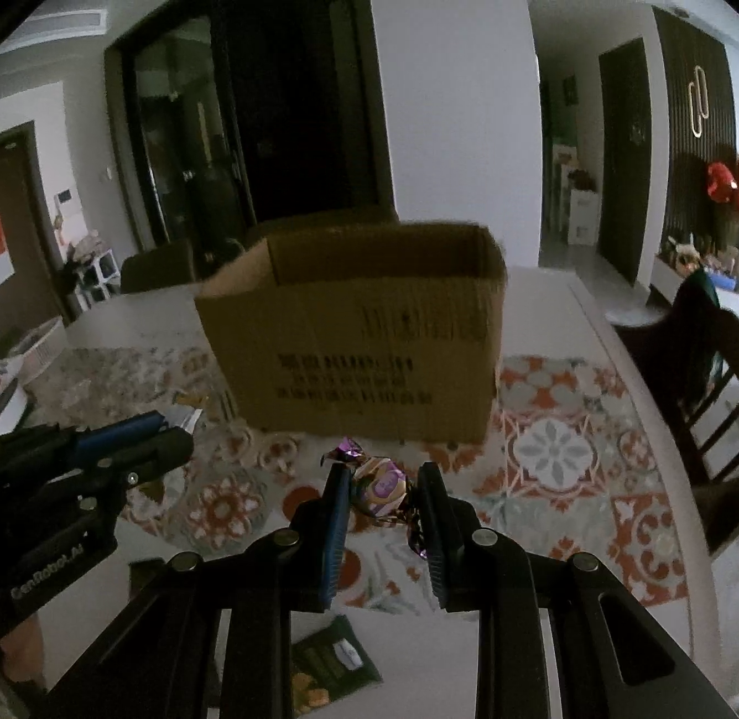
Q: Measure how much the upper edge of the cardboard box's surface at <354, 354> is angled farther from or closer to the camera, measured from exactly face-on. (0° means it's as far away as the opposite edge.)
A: 38° closer.
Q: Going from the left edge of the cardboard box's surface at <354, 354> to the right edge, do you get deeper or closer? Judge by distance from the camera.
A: Closer.
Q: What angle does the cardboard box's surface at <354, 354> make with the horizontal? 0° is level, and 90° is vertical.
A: 88°.
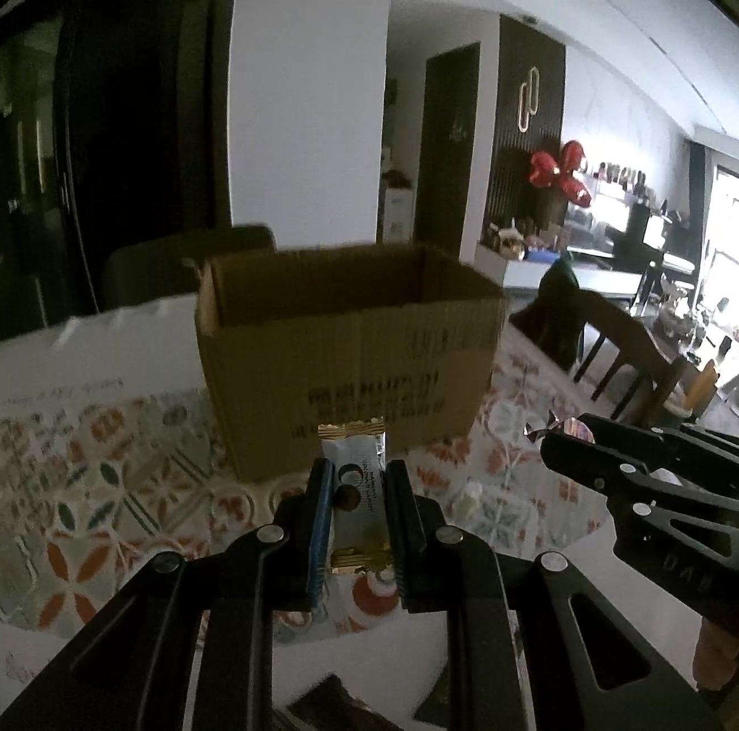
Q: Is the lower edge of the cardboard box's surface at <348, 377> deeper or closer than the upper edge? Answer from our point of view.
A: Deeper.
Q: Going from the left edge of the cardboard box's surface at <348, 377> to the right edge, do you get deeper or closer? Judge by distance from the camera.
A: Deeper.
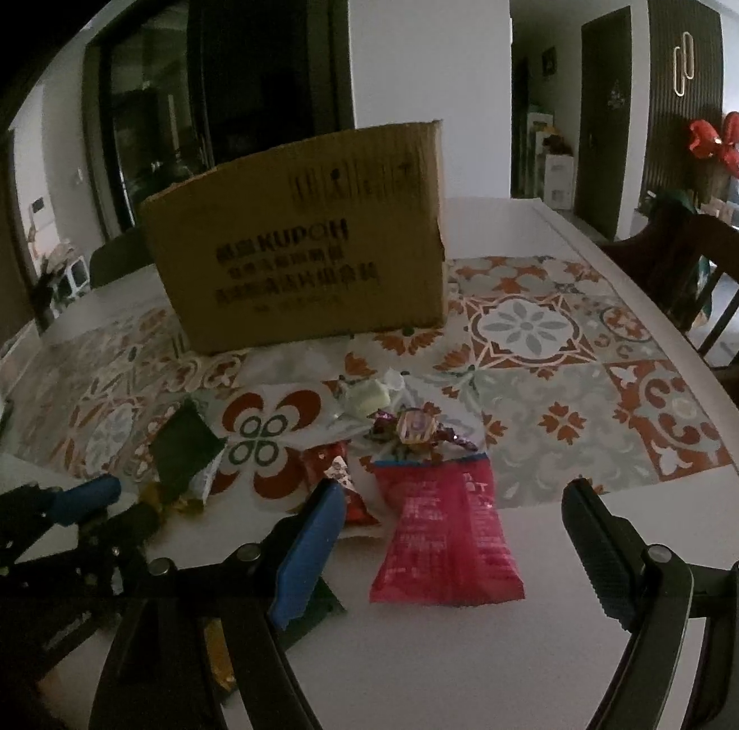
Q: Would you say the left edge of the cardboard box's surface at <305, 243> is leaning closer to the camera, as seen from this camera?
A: No.
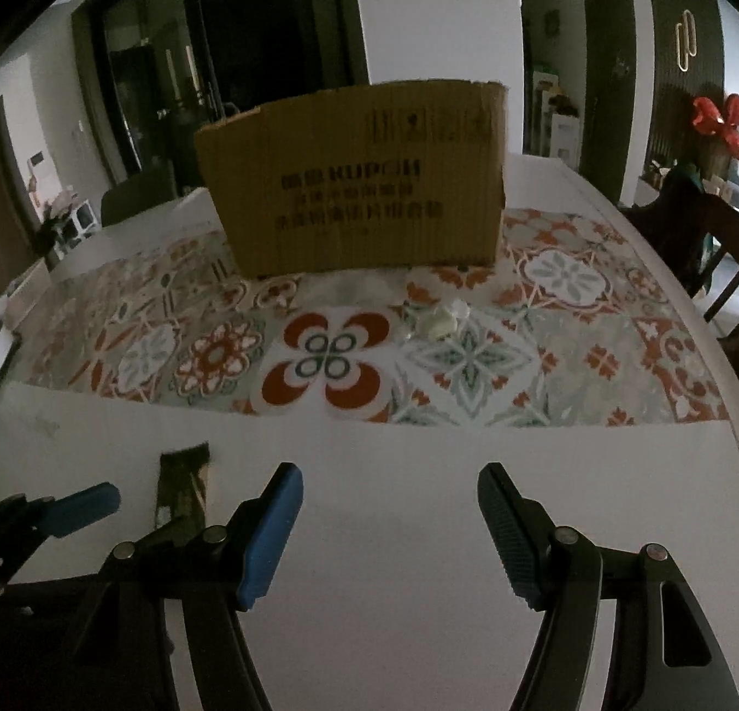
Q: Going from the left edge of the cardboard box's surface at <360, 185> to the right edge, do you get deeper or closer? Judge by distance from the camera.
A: Closer.
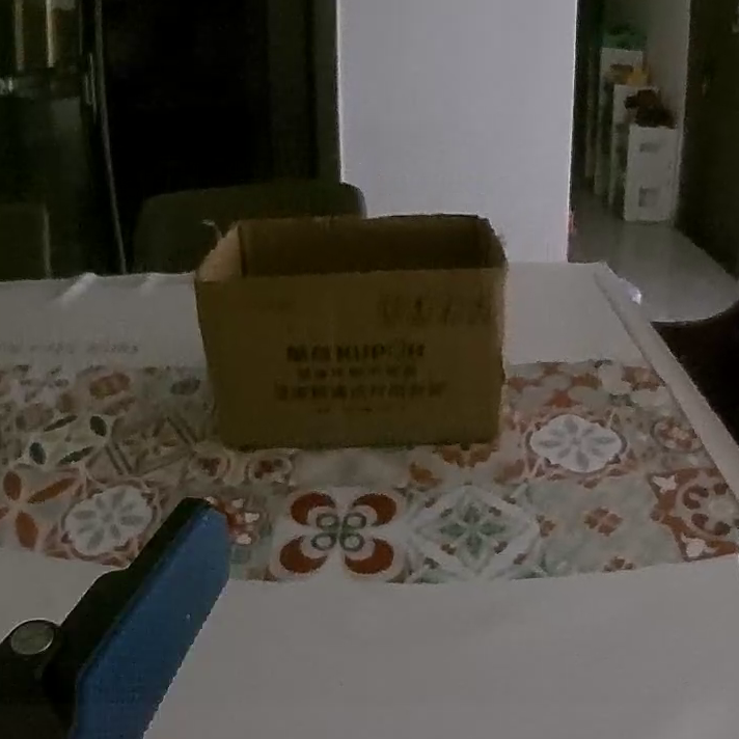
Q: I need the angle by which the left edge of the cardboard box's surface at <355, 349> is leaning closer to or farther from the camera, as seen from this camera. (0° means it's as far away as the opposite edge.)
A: 4° farther.
